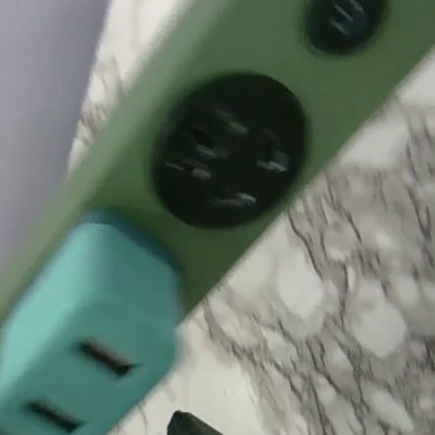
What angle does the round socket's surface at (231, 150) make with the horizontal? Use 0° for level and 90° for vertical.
70 degrees
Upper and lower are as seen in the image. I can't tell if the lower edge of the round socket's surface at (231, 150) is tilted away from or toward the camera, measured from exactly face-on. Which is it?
away
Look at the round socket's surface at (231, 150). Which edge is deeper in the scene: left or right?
right
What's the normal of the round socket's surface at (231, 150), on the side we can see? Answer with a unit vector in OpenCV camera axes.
[0.25, 0.39, -0.89]
